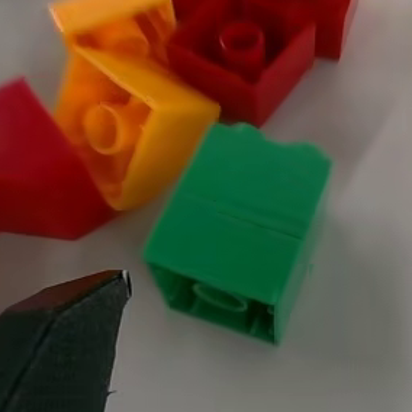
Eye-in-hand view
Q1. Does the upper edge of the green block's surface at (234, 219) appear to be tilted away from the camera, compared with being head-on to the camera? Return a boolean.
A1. True

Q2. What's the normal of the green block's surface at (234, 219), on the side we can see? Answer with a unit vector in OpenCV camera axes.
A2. (-0.14, -0.46, -0.88)

